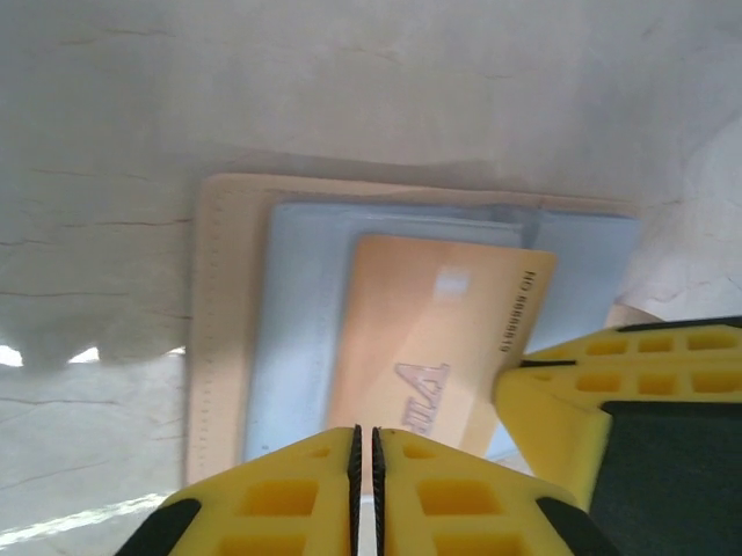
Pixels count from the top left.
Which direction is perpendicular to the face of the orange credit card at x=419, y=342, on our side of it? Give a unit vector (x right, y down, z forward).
(0.19, 0.38, -0.90)
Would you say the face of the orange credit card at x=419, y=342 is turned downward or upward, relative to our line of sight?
down
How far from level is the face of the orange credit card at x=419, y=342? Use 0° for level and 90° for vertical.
19°
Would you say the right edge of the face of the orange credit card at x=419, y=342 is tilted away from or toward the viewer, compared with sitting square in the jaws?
away
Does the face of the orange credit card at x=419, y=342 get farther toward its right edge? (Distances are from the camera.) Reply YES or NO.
YES
